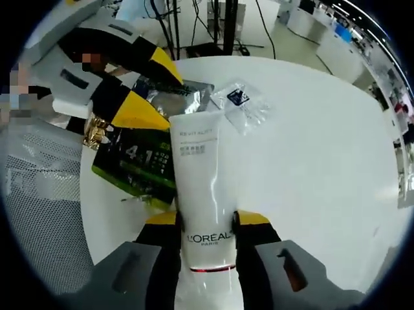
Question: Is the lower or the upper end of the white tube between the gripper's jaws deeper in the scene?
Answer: Upper

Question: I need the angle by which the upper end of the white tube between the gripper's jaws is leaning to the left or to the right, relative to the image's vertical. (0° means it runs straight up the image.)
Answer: Left by 7°

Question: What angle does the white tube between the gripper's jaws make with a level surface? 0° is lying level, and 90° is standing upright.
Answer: 9°

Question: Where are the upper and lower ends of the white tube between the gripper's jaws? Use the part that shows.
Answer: (193, 112) and (212, 271)

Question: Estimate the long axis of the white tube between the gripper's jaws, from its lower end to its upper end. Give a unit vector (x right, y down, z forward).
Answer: (-0.13, -0.90, 0.42)

